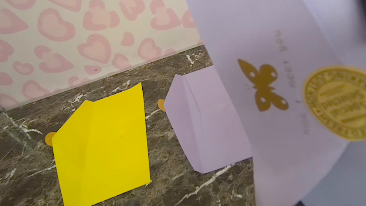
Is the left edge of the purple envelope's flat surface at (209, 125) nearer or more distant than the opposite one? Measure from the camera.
More distant.
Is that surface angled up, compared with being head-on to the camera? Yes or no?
Yes.
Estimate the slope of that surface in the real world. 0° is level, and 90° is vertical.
1 degree.
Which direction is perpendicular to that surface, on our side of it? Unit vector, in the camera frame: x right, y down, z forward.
x=-0.27, y=-0.66, z=-0.70
